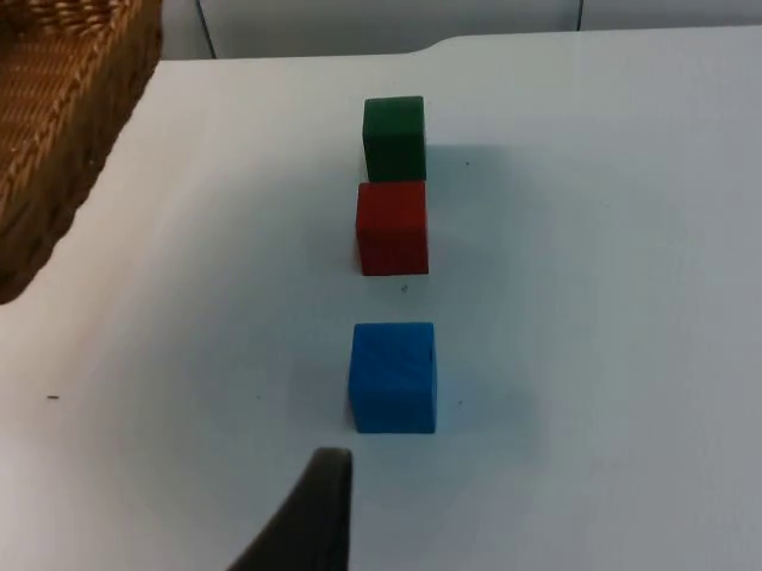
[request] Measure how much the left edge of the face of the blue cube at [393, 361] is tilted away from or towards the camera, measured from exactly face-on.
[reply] Away from the camera by 6 degrees.
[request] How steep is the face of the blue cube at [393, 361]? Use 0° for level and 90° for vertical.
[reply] 1 degree.
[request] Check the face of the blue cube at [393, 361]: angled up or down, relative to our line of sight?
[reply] Up.
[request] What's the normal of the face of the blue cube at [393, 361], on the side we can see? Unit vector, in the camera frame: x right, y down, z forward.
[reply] x=-0.09, y=-0.67, z=-0.73
